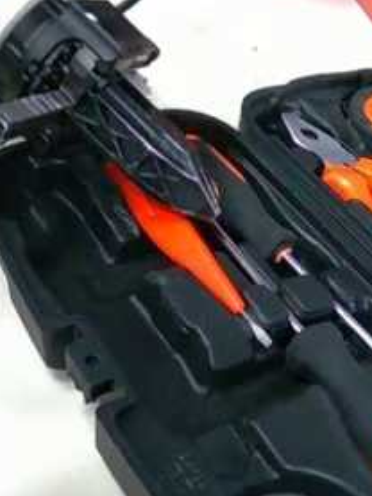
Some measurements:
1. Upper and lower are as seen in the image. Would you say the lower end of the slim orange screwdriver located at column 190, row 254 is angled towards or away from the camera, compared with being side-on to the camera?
Towards
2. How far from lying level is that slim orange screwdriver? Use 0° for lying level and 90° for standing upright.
3°
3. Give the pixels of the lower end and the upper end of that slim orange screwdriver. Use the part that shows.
column 274, row 342 and column 105, row 166
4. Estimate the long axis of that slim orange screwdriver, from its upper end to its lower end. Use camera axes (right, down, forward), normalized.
x=0.61, y=0.64, z=-0.46
